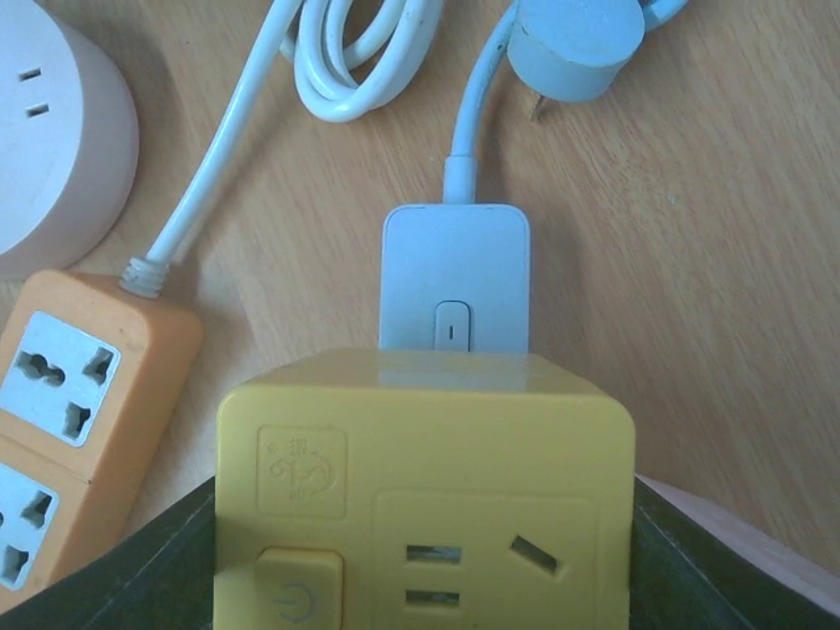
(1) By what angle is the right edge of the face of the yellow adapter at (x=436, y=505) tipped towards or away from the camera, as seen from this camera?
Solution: 0 degrees
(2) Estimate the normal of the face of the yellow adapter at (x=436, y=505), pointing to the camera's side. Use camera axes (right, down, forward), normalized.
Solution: (-0.03, 0.00, -1.00)
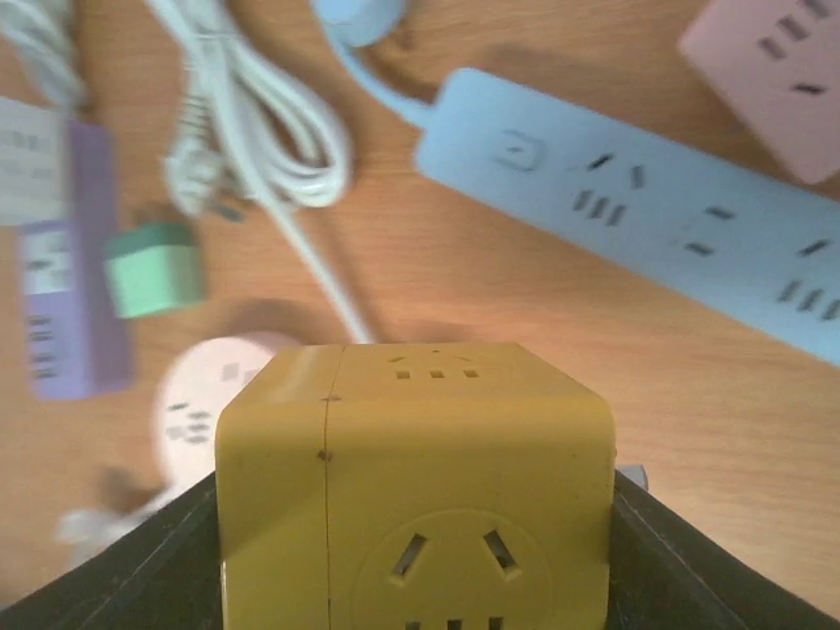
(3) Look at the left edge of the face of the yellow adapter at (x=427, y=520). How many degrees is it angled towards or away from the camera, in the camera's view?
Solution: 5 degrees towards
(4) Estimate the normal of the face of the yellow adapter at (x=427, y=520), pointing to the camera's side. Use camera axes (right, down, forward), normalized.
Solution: (0.06, 0.09, -0.99)
